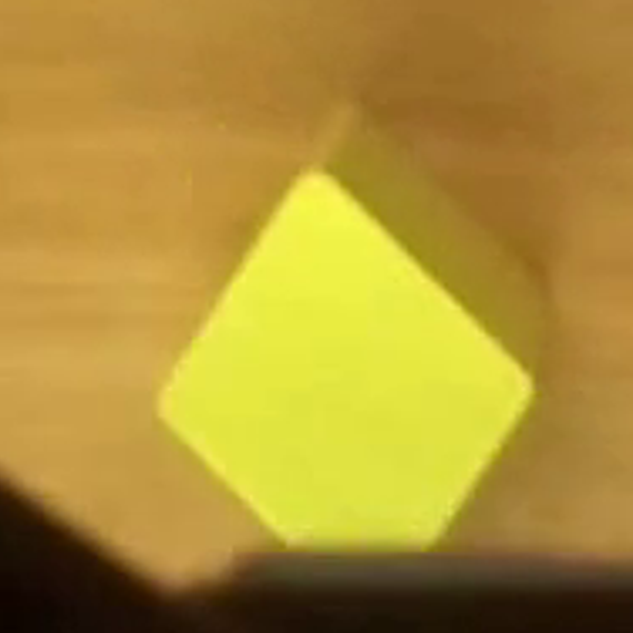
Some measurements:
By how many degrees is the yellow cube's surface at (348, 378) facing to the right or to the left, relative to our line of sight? left by 7 degrees
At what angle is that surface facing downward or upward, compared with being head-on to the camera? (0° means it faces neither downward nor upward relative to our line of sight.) down by 17 degrees
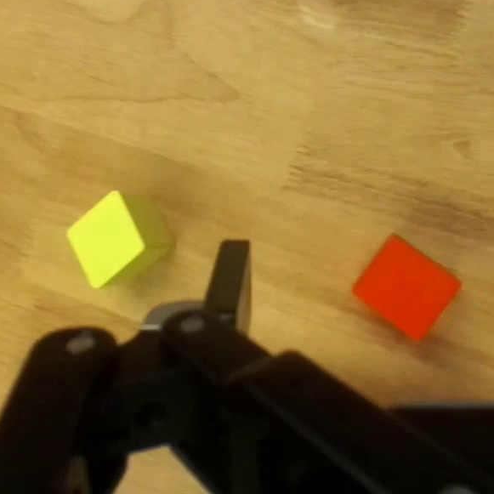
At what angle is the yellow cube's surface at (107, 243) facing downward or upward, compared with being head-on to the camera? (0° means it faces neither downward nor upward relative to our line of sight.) down by 2 degrees
